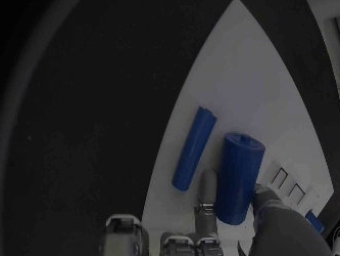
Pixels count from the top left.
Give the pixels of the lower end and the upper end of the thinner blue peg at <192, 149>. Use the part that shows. <178, 189> and <209, 110>
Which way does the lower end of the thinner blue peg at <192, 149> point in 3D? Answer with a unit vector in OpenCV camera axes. (-0.38, 0.91, 0.14)
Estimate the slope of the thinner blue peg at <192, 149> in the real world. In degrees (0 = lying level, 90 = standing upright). 1 deg
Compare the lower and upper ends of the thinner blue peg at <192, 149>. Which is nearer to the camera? Upper
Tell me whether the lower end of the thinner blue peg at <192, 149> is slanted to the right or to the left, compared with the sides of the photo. Left
